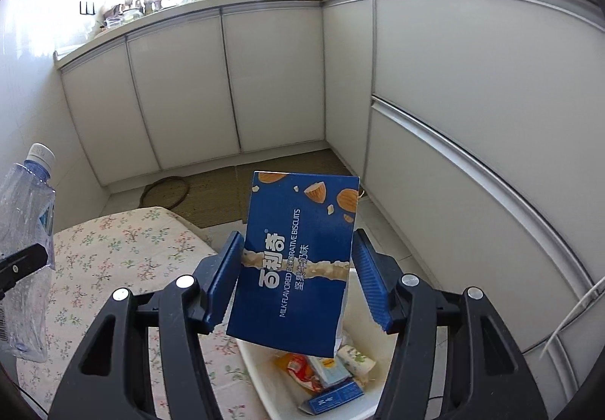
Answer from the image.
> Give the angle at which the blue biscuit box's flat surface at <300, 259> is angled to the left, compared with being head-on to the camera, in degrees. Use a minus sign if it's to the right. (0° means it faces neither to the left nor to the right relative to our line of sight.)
8
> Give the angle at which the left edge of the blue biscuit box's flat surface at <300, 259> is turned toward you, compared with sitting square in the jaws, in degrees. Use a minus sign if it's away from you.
-9
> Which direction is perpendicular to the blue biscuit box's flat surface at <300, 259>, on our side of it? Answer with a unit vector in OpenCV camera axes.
x=-0.13, y=-0.20, z=-0.97
